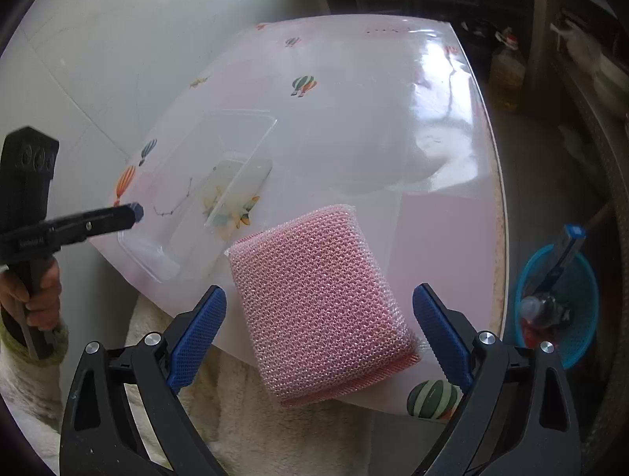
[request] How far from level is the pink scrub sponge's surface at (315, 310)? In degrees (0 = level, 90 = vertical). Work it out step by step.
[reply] Normal (right, down, forward): (-0.21, -0.35, -0.91)
Up: (-0.31, -0.38, -0.87)
Result: 6 degrees.
